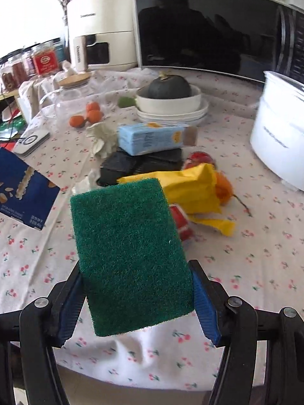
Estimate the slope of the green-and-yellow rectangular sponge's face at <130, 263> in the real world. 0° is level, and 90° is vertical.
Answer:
16°
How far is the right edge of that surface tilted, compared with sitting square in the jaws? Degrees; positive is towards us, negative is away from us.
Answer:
-1
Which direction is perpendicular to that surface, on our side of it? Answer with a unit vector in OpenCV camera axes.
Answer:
(0.08, -0.43, -0.90)
